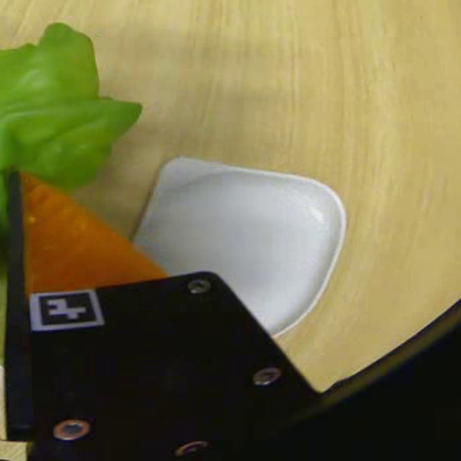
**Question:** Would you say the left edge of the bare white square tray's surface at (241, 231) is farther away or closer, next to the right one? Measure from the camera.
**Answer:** closer

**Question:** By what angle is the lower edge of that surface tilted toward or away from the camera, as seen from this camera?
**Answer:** 2 degrees toward

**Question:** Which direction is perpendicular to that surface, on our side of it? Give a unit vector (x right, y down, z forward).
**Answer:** x=0.29, y=-0.03, z=-0.96

